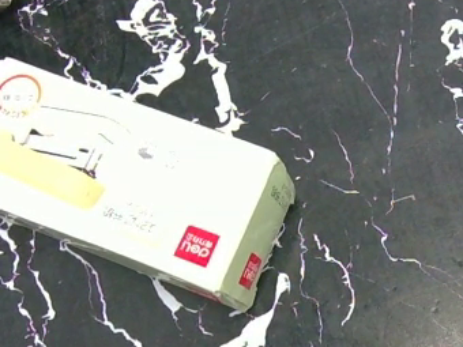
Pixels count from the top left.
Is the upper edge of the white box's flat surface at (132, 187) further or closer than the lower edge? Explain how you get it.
Normal (right, down, forward): [-0.31, -0.38, -0.87]
Result: further

